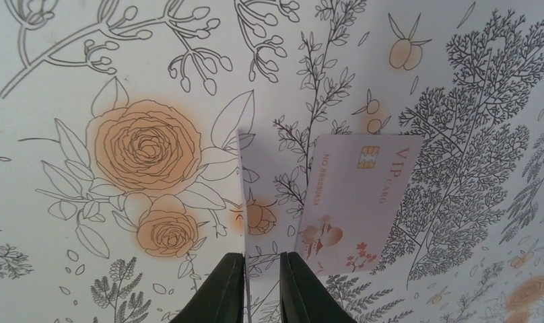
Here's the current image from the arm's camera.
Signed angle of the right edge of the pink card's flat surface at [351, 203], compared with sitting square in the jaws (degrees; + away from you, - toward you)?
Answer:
14
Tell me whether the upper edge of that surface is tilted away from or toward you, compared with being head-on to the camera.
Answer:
Toward
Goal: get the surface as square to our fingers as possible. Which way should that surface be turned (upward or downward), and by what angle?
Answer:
Turn it up by 3°
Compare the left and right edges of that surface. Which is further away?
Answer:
Right
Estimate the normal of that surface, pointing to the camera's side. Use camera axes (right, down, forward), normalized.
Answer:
x=0.25, y=0.45, z=-0.86
